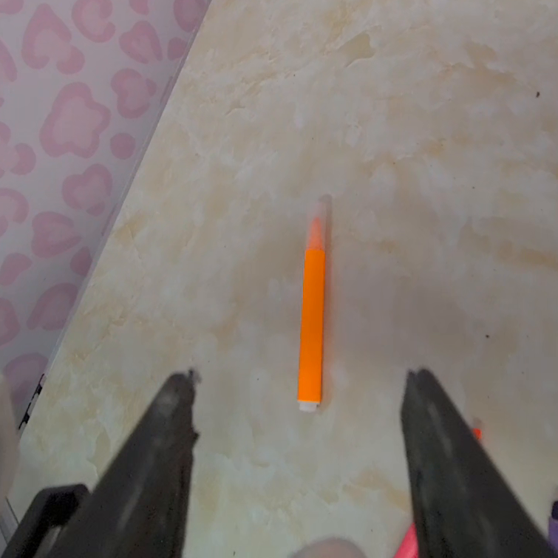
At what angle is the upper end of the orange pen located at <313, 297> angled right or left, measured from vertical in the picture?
3° right
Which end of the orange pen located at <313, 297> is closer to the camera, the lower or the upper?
lower
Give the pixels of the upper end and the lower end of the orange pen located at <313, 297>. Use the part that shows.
<319, 195> and <307, 411>
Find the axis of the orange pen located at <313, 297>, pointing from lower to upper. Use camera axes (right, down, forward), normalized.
[0.09, -0.97, 0.25]
